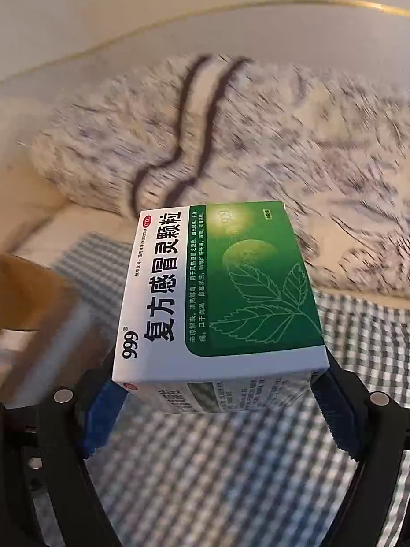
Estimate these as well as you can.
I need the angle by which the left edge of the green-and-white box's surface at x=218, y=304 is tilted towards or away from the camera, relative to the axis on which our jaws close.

3° away from the camera

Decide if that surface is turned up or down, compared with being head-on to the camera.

up

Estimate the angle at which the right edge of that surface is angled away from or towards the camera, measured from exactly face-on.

4° towards the camera

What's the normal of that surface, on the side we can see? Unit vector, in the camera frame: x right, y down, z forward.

(-0.10, -0.59, -0.80)

